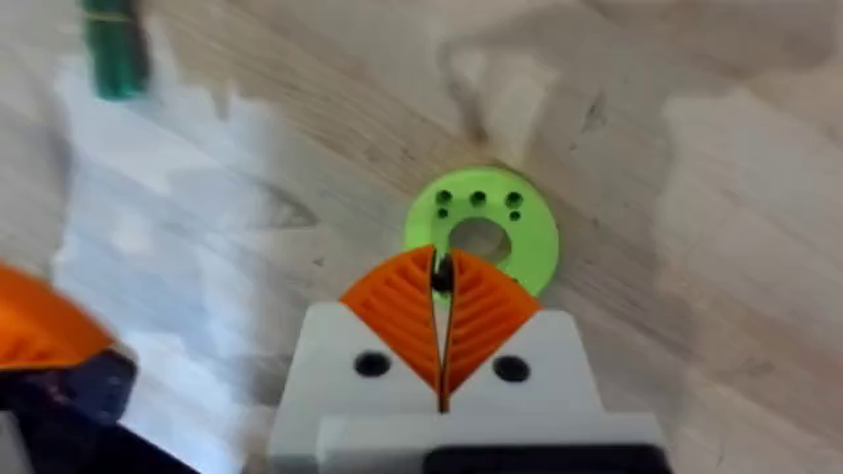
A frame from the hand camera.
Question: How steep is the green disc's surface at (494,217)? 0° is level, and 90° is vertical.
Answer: 2 degrees

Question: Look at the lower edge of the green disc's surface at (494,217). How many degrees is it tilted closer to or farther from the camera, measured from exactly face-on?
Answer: farther from the camera by 17 degrees

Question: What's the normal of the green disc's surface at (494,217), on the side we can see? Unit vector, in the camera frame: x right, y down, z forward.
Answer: x=-0.18, y=0.33, z=-0.93

